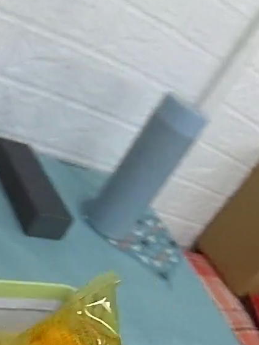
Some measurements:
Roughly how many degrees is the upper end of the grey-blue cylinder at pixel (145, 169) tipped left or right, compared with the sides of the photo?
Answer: 32° right
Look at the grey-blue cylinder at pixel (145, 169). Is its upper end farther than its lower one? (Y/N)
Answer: N
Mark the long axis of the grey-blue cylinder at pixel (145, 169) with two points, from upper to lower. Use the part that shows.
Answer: (186, 103) and (103, 234)
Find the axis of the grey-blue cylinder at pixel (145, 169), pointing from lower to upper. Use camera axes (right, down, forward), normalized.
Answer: x=0.50, y=-0.80, z=-0.32
